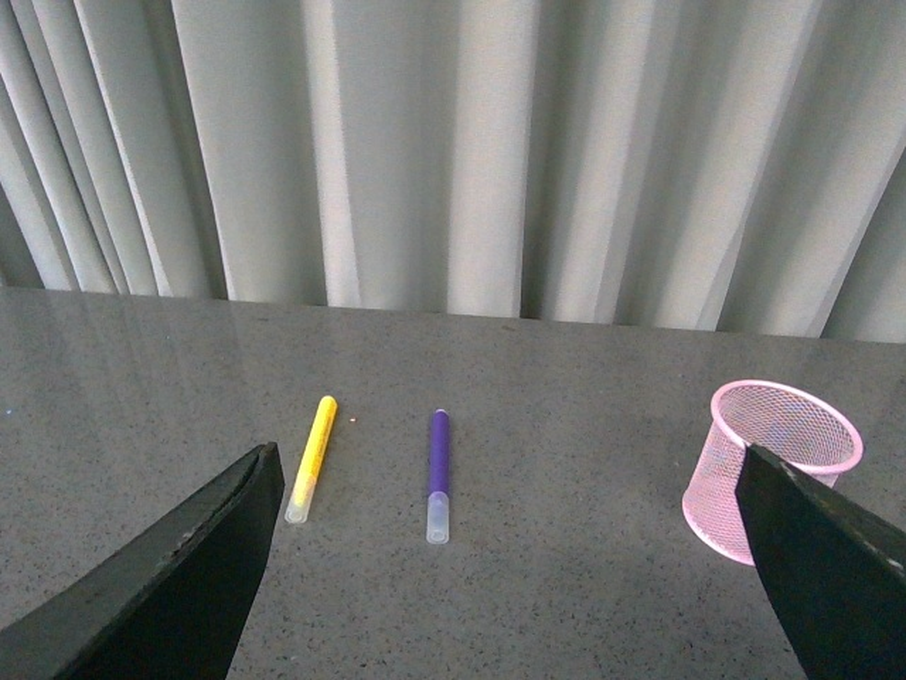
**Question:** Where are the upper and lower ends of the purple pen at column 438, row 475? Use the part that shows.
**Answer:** column 440, row 410 and column 437, row 543

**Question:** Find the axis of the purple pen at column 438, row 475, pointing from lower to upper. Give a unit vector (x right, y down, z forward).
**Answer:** (-0.01, -0.53, 0.85)

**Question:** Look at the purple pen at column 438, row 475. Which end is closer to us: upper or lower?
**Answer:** lower

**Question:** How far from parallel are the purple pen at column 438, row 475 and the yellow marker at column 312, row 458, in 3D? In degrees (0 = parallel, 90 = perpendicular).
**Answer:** 3 deg

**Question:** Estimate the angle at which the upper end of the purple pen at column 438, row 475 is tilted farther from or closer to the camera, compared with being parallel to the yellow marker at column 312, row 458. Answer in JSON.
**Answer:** {"direction": "farther", "degrees": 3}

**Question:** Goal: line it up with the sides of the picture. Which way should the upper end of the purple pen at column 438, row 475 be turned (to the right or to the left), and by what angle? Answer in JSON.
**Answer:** {"turn": "left", "degrees": 1}

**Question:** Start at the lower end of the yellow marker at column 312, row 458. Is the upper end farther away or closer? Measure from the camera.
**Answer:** farther away

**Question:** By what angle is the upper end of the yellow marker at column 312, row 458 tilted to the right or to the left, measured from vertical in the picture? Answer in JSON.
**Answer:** {"direction": "right", "degrees": 16}

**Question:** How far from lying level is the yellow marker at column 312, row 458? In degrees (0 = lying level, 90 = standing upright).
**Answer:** 5 deg

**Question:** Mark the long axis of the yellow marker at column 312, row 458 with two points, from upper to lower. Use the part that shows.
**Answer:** column 330, row 396 and column 294, row 523

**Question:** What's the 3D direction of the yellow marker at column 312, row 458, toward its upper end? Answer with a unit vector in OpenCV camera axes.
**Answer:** (0.01, -0.57, 0.82)

